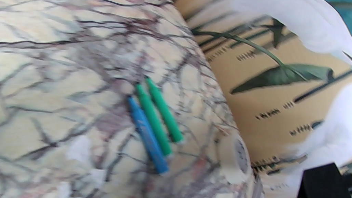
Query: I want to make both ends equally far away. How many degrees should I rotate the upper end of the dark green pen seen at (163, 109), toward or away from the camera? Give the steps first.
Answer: Ends: upper (146, 76); lower (180, 142)
Axis, lower to upper (right, down, forward): x=-0.45, y=-0.89, z=0.02
Result: 0 degrees
